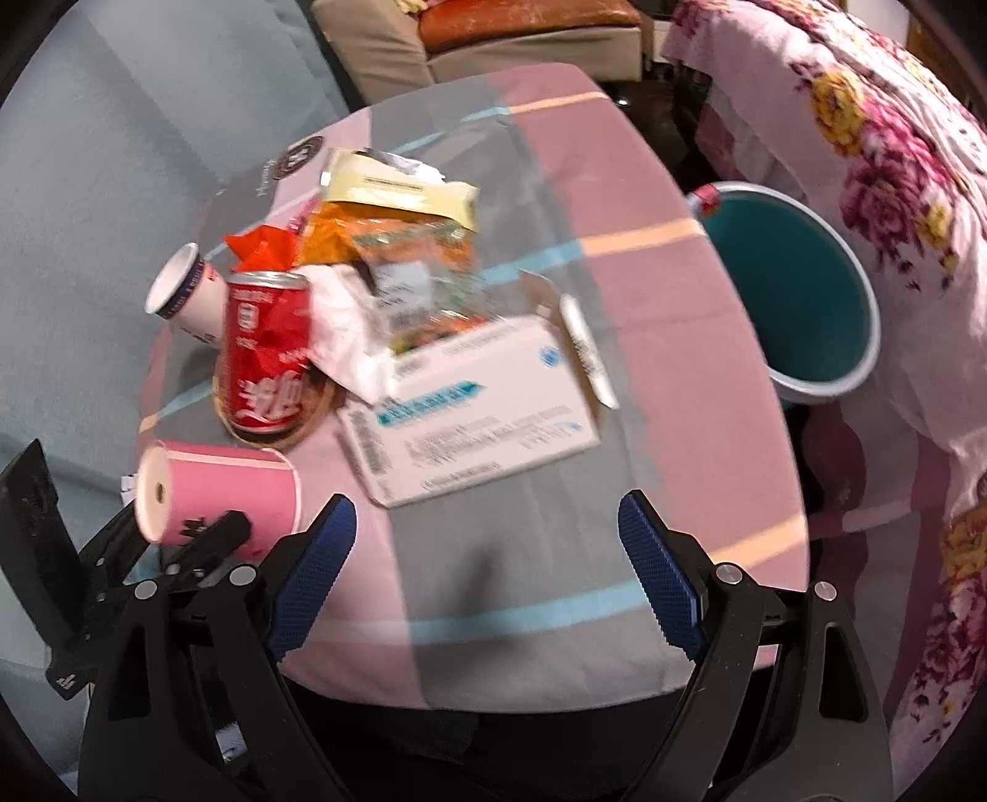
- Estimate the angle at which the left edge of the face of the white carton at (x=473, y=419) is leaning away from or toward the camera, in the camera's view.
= Away from the camera by 9 degrees.
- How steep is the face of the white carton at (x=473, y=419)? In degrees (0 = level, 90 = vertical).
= 26 degrees.
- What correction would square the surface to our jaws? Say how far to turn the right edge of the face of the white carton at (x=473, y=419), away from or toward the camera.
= Turn it away from the camera by 7 degrees.
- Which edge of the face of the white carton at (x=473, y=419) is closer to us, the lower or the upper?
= The upper edge.
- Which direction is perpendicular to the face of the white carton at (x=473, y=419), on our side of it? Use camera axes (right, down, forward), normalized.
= [-0.11, 0.15, -0.98]
